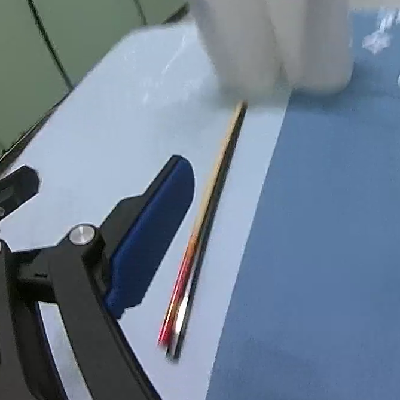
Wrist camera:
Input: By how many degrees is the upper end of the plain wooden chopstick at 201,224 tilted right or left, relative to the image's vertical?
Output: 18° right
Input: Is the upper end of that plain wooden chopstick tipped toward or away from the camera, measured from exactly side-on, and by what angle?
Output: 31° away
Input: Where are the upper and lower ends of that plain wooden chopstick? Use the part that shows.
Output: 245,102 and 165,346
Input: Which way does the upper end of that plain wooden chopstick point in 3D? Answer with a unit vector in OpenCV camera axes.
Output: x=0.31, y=-0.80, z=0.51
